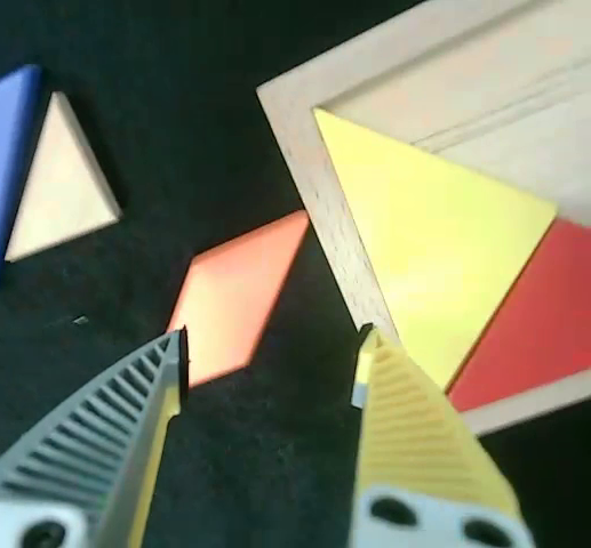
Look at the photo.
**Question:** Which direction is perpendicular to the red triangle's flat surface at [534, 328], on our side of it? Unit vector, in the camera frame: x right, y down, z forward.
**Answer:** (0.13, 0.39, -0.91)

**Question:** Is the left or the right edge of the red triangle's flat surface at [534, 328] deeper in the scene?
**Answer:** right

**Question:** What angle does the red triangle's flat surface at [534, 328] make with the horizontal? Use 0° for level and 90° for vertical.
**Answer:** 1°

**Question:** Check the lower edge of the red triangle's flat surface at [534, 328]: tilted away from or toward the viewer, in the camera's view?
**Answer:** away

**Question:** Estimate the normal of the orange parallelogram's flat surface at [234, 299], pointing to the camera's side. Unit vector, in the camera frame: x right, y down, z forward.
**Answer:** (0.12, 0.39, -0.91)

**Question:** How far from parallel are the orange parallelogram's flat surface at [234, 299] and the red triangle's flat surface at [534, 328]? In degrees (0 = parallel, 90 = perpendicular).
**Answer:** 0°

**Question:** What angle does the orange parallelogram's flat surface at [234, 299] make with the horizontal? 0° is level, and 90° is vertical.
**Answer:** 1°

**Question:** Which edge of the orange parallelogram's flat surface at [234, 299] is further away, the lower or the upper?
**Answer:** lower

